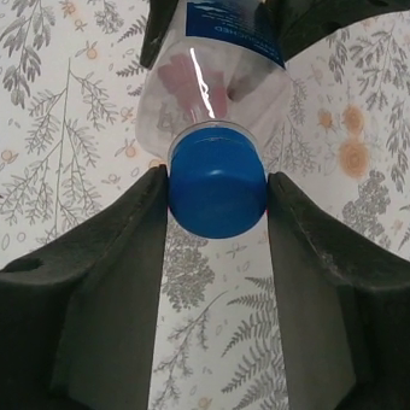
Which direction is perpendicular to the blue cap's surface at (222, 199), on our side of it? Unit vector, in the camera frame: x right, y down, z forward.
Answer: x=0.09, y=0.62, z=-0.78
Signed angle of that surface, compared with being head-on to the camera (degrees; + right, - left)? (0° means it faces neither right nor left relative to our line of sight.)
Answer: 9
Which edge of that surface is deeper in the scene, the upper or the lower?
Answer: Lower
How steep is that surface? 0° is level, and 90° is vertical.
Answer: 41 degrees
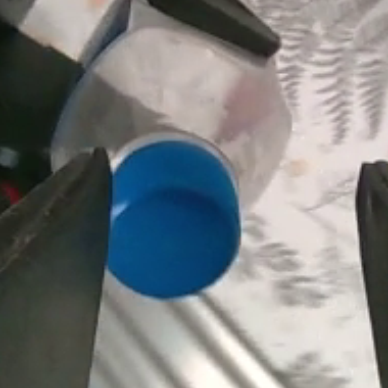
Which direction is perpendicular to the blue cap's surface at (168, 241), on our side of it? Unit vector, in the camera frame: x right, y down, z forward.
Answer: x=-0.02, y=0.35, z=-0.94
